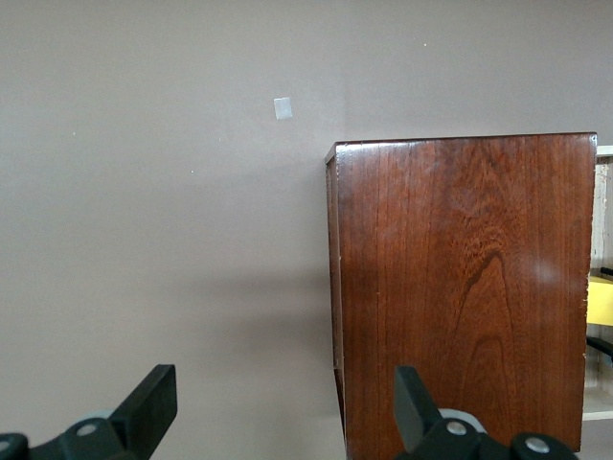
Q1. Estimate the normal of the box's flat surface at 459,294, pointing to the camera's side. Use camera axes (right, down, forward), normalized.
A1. x=0.01, y=0.12, z=-0.99

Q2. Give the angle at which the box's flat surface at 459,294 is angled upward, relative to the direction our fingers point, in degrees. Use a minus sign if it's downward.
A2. -2

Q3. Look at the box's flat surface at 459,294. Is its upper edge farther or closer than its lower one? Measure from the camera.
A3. closer

